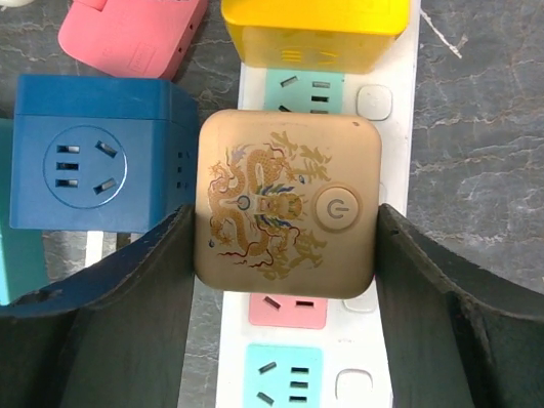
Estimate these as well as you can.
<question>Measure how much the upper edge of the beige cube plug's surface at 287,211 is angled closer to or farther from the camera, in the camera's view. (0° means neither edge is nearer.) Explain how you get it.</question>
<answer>Normal (right, down, forward): [-0.08, 0.06, -0.99]
Result: 5 degrees closer to the camera</answer>
